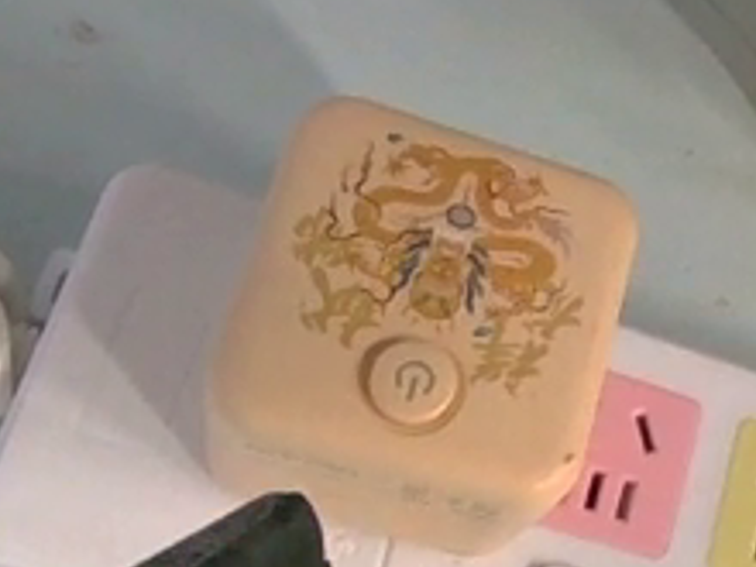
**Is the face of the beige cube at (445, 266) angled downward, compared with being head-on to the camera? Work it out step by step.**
Normal (right, down, forward): (0.10, -0.32, -0.94)
Result: nope

